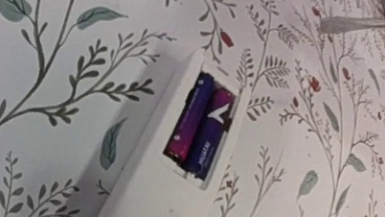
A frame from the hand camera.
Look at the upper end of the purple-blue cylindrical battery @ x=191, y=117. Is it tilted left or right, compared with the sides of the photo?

Right

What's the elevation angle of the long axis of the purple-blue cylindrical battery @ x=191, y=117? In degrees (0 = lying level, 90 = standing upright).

1 deg

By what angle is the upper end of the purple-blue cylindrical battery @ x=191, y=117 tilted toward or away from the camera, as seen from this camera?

33 deg away

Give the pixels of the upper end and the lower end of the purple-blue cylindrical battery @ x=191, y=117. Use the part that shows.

x=209, y=74 and x=172, y=160

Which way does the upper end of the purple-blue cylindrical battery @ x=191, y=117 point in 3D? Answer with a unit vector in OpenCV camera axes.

(0.34, -0.76, 0.56)

